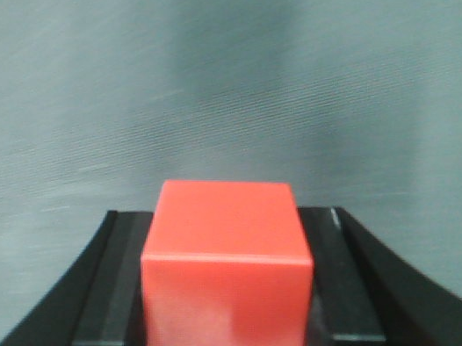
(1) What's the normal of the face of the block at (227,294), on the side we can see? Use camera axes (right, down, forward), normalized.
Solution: (-0.01, 0.46, -0.89)
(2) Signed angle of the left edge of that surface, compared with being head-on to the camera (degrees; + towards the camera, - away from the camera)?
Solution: -2
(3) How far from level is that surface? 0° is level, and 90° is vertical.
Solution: 20°
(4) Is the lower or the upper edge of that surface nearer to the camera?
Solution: upper
